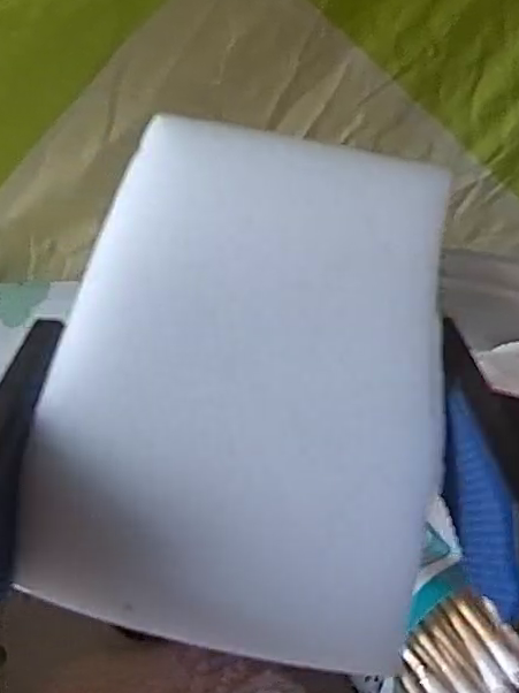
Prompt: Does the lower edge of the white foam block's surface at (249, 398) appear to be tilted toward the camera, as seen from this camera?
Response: yes

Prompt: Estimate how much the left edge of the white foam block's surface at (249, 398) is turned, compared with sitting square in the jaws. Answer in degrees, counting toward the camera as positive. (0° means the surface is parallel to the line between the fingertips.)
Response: 2

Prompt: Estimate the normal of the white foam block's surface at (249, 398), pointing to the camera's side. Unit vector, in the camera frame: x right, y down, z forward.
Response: [0.07, -0.42, -0.91]

